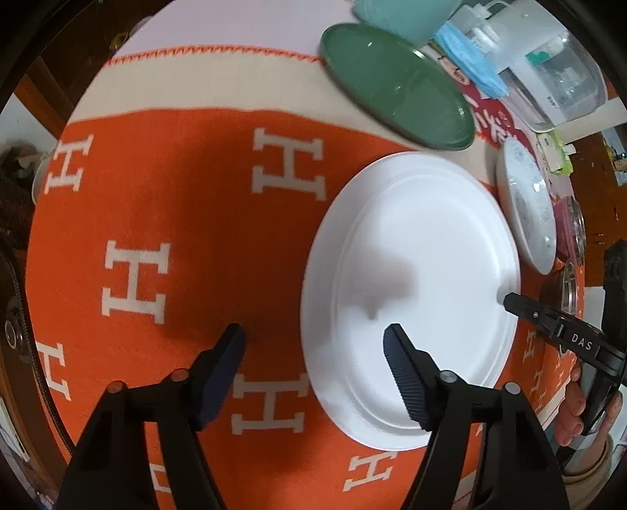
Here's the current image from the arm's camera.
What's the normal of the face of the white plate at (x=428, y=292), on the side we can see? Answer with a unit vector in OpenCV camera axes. [0.30, -0.11, -0.95]
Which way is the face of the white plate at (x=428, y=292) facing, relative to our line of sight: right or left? Right.
